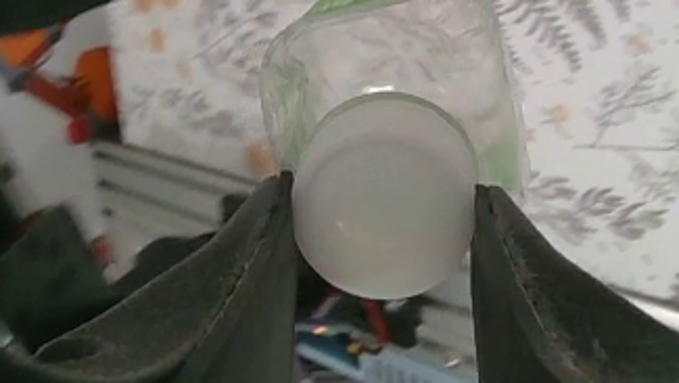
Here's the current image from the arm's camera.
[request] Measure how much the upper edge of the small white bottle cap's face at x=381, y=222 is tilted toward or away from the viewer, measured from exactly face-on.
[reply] toward the viewer by 20°
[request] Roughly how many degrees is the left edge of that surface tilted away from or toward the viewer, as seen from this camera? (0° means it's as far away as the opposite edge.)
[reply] toward the viewer by 3°
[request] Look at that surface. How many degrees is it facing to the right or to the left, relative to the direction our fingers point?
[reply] to the right by 5°
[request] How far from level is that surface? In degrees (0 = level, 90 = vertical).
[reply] 46°
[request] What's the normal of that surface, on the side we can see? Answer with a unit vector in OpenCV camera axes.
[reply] x=0.00, y=0.31, z=-0.95
